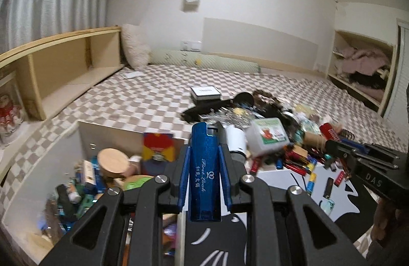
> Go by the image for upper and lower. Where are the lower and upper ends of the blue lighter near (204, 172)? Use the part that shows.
(205, 221) and (203, 122)
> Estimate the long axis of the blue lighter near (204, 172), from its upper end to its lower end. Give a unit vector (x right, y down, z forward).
[0.02, 0.89, -0.46]
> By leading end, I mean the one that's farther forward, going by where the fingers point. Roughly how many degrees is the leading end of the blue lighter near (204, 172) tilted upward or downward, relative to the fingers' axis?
39 degrees up
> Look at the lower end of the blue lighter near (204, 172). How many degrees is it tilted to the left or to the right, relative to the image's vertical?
1 degree right
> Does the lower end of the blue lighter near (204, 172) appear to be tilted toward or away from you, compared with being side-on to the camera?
Toward
